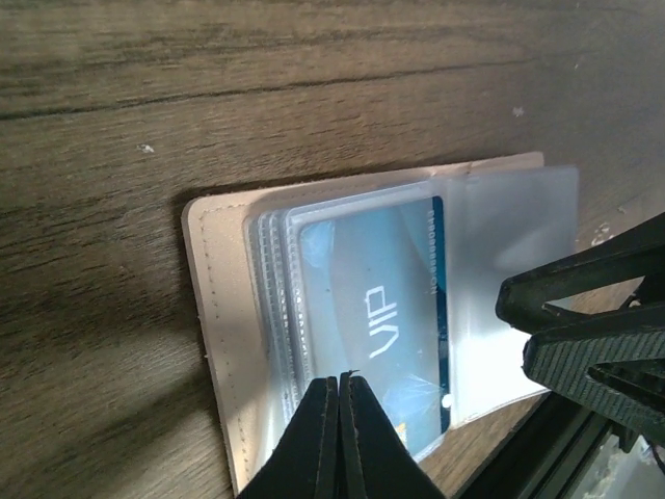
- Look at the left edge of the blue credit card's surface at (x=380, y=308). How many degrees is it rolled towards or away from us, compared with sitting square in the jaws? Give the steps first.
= Normal (right, down, forward): [0.60, 0.13, -0.79]
Line between the fingertips: [1.00, -0.01, -0.02]
Result: 38° towards
